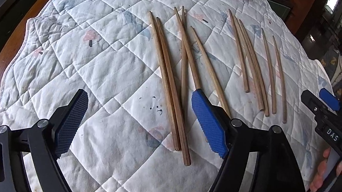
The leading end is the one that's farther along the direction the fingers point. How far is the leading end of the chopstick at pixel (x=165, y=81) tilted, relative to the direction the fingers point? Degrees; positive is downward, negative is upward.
-33
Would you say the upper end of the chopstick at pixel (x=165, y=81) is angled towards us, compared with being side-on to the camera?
No.
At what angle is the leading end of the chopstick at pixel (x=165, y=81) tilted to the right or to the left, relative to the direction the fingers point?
To the left by 5 degrees.
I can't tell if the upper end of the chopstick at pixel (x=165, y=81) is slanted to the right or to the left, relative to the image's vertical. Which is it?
To the left.
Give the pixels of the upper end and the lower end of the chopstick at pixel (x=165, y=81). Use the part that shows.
(x=150, y=10) and (x=178, y=150)
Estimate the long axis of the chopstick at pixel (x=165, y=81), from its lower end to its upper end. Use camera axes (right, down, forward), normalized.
x=-0.18, y=-0.90, z=0.39
